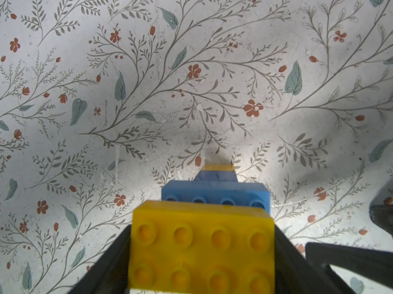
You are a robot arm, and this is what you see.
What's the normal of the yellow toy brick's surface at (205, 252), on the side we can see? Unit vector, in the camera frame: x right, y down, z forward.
[-0.07, -0.04, -1.00]
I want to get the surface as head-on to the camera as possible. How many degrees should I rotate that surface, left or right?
turn it right by 2 degrees
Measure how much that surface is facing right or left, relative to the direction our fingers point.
left by 4 degrees
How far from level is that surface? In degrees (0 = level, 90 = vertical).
7 degrees
